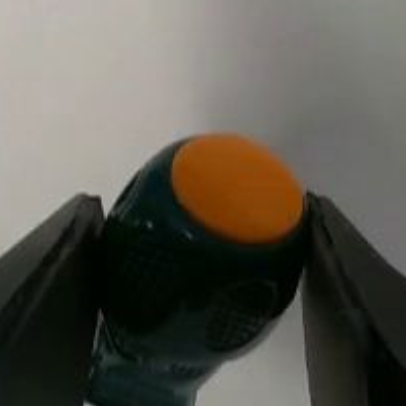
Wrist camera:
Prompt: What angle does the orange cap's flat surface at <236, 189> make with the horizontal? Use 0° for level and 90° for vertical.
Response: 77°

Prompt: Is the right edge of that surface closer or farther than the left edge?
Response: farther

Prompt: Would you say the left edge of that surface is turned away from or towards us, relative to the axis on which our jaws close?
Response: towards

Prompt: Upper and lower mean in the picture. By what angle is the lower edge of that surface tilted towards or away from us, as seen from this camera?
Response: 36° towards

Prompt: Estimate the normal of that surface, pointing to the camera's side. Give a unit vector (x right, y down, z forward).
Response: x=0.24, y=-0.55, z=-0.80

